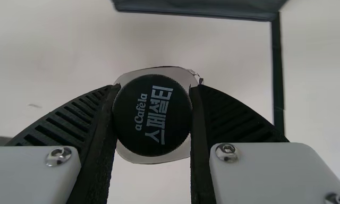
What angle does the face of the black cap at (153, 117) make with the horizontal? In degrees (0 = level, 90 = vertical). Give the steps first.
Normal (right, down, forward): x=-0.04, y=0.11, z=-0.99
Up: x=-0.05, y=-0.14, z=-0.99
Result: 15°
